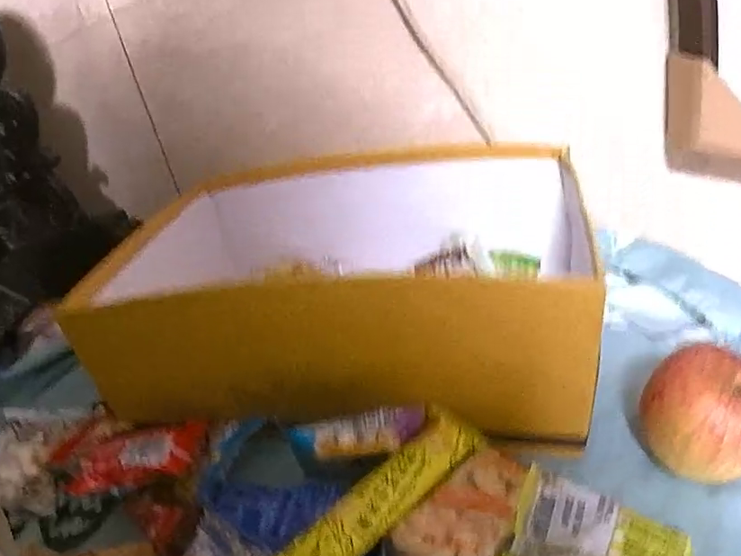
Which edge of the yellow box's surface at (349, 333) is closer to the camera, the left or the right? the right edge
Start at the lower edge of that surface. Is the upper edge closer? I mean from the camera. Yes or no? yes
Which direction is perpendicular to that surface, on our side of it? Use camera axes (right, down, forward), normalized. [-0.23, 0.51, -0.83]
